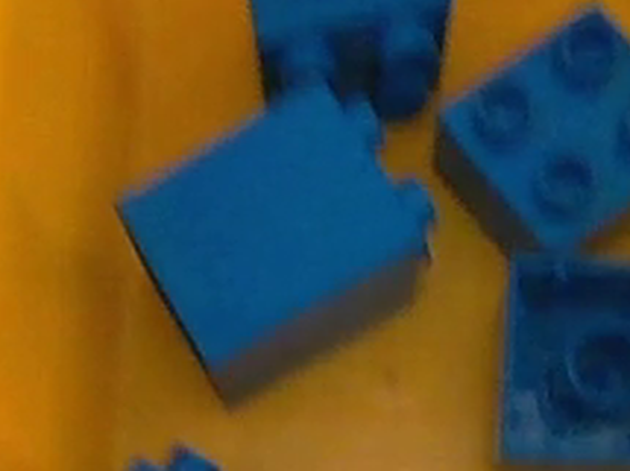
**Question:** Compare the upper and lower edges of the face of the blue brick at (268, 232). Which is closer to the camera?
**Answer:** The lower edge.

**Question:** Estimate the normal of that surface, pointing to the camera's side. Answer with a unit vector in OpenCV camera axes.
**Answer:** x=-0.03, y=-0.35, z=-0.94

